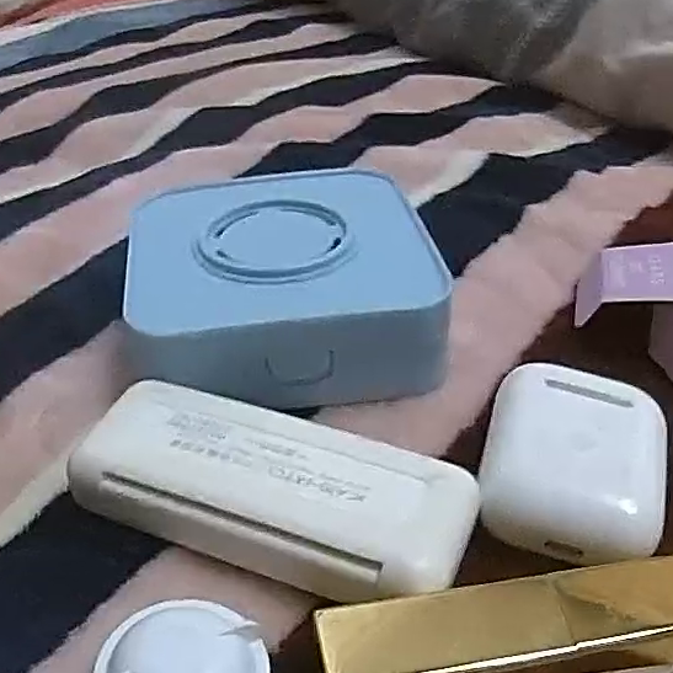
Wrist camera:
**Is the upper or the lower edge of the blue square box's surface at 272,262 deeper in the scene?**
upper

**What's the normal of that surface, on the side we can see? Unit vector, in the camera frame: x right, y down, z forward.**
[-0.01, -0.79, -0.61]

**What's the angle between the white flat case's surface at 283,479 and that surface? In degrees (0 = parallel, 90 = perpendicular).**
1 degree

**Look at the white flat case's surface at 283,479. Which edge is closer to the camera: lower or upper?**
lower

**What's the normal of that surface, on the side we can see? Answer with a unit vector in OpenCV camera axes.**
[-0.01, -0.80, -0.60]

